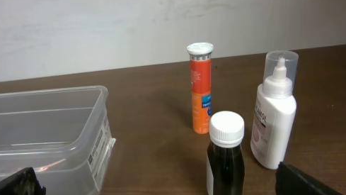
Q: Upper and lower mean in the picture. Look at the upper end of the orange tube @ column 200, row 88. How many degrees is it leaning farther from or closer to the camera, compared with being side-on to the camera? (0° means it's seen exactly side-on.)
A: Closer by 34 degrees
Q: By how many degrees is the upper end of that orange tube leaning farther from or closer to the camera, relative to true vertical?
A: Closer by 3 degrees
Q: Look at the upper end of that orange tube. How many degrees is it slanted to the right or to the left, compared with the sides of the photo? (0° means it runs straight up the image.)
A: Left by 1 degree
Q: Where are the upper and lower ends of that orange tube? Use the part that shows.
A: column 199, row 42 and column 201, row 133
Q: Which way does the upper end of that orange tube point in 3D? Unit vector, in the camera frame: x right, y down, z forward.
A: [-0.08, -0.82, -0.56]
